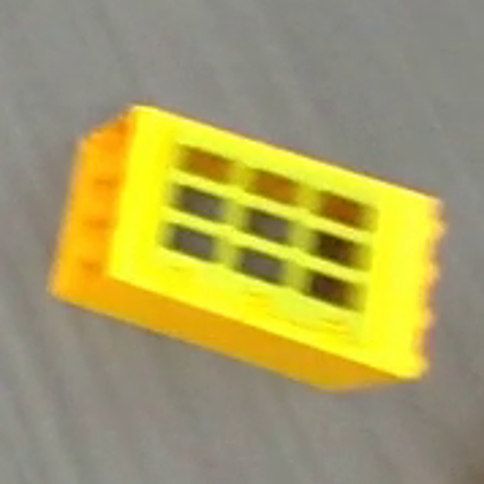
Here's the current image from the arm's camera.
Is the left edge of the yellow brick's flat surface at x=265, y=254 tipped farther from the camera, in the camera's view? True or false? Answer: false
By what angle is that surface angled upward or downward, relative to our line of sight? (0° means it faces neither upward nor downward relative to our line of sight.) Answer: up by 18°
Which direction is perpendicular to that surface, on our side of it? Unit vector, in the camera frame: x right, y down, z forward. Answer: [0.58, -0.26, -0.77]
